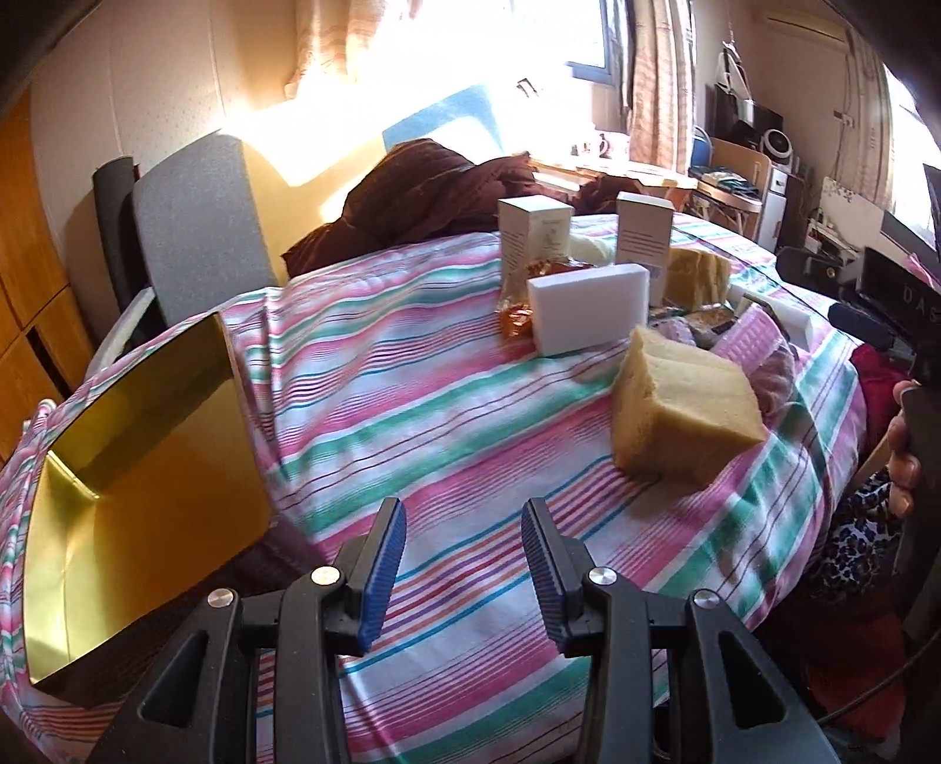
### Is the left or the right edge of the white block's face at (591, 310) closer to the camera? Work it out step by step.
Normal (right, down, forward): (0.16, 0.52, -0.84)
Result: left

